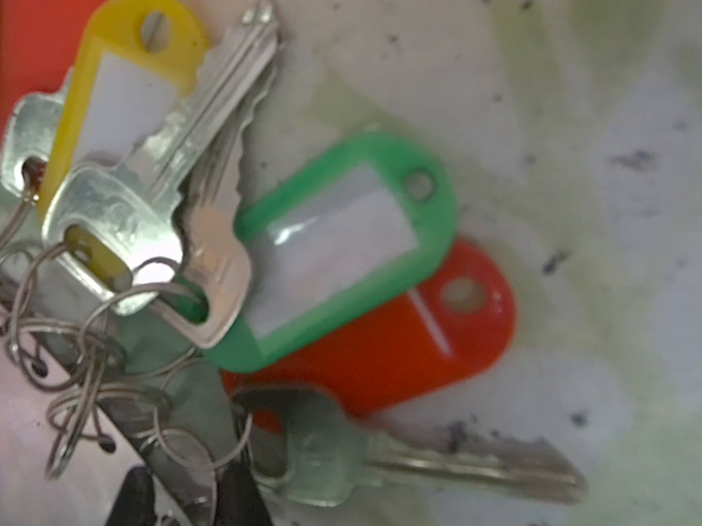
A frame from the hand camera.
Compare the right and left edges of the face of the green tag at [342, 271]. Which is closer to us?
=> the right edge
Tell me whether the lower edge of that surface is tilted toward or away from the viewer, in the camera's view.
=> away from the viewer
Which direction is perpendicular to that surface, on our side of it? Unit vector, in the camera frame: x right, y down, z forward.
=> (-0.23, 0.14, -0.96)
